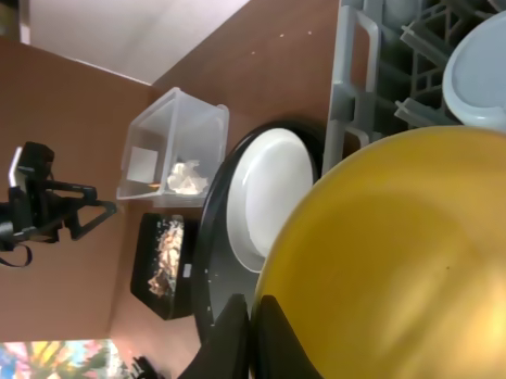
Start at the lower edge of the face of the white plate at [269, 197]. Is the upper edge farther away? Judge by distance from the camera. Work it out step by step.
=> Normal (right, down, forward): [-0.82, -0.16, -0.54]
Result: Yes.
